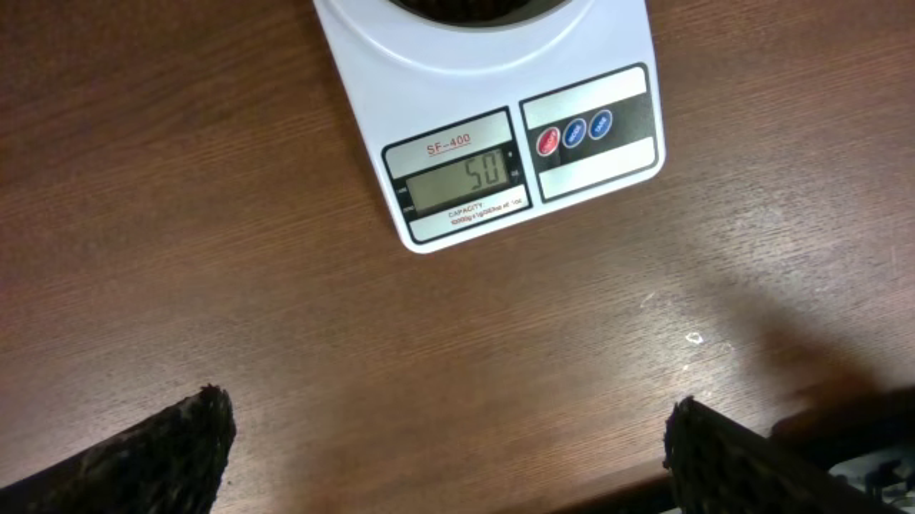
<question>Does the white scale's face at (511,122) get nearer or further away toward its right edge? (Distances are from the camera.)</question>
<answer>further away</answer>
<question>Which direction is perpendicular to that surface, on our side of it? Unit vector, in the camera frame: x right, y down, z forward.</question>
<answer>x=0.13, y=0.36, z=-0.92</answer>
